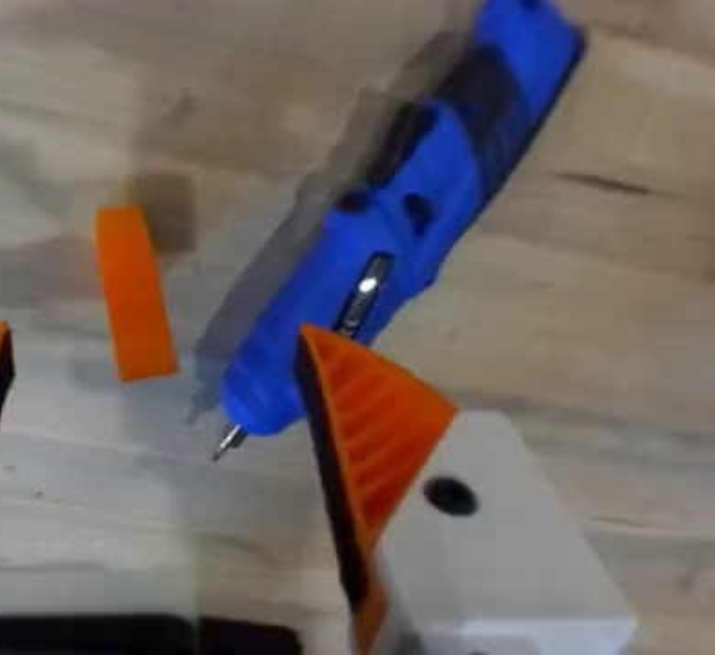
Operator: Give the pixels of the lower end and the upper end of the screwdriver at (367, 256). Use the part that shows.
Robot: (202, 450) and (572, 14)
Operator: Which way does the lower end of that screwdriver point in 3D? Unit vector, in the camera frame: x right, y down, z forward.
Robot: x=-0.64, y=0.77, z=-0.01
